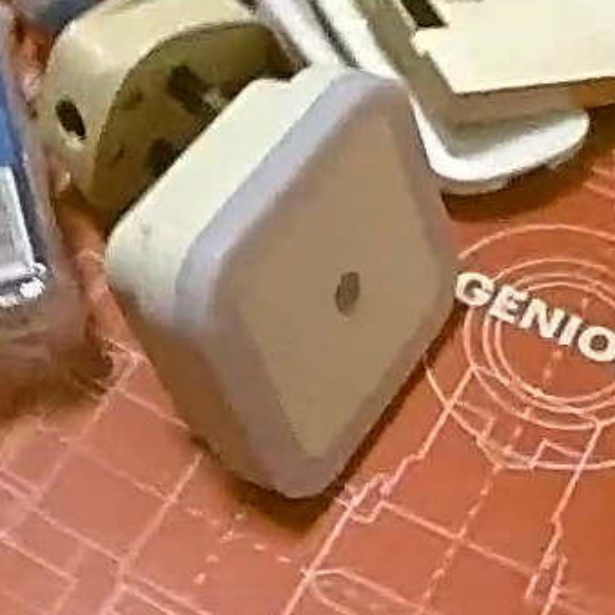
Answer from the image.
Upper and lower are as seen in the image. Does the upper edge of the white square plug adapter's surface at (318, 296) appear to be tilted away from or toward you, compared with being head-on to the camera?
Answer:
toward me
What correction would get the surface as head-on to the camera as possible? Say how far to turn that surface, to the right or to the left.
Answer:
turn it 53° to the left
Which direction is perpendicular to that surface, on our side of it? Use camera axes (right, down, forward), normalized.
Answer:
(0.76, 0.25, -0.59)
